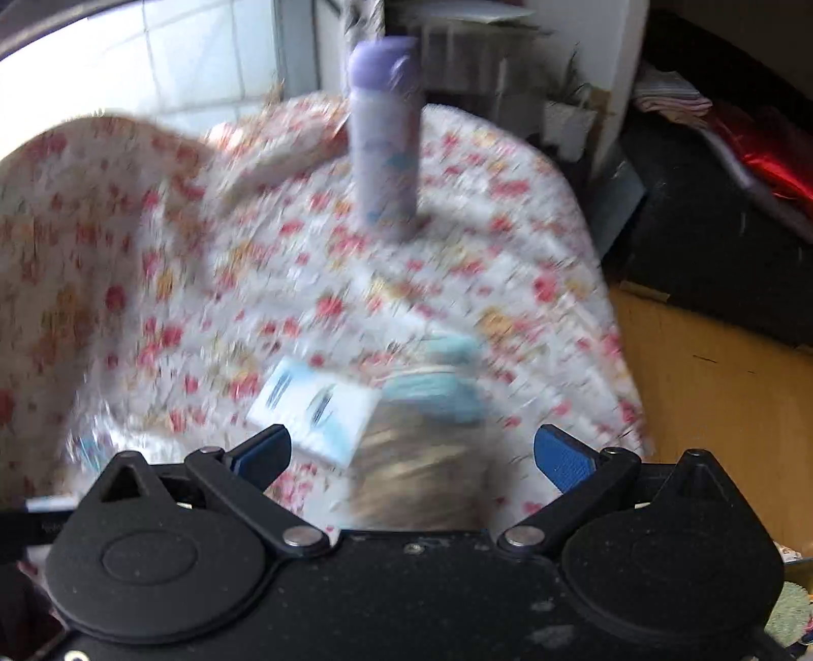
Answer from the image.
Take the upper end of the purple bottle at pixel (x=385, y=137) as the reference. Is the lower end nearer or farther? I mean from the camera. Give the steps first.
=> Ends: lower (x=386, y=239); upper (x=386, y=37)
Axis, upper to lower (right, down, forward): (-0.02, 0.61, 0.79)
Result: Farther.
